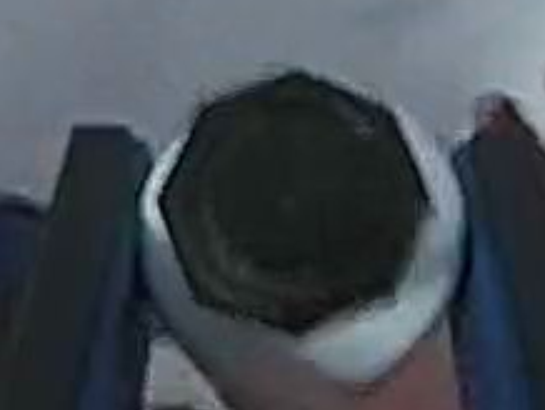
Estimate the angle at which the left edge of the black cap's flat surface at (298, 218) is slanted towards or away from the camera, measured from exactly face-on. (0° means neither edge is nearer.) 3 degrees away
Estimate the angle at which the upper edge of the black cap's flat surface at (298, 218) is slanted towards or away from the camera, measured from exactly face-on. 13 degrees away
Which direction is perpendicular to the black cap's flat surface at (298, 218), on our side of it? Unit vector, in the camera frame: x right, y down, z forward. x=-0.07, y=-0.24, z=-0.97
